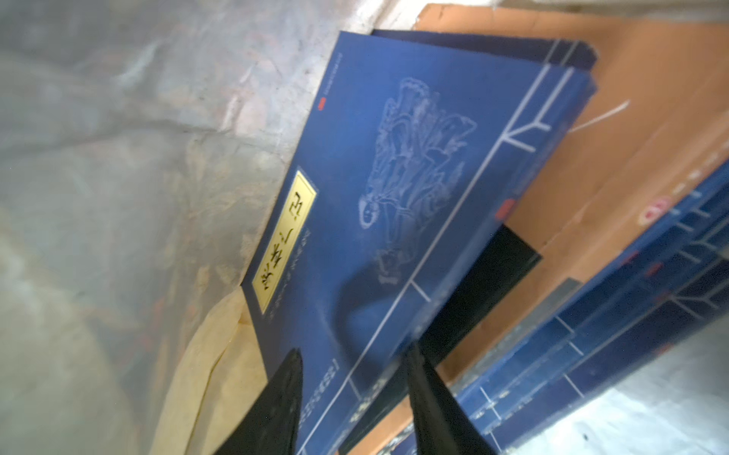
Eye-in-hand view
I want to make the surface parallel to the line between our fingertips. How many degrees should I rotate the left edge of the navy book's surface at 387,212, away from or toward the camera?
Turn it 46 degrees toward the camera

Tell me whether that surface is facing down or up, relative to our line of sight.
Up

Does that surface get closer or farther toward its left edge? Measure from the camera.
Farther

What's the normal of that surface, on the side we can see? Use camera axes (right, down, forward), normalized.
x=-0.70, y=-0.12, z=-0.70

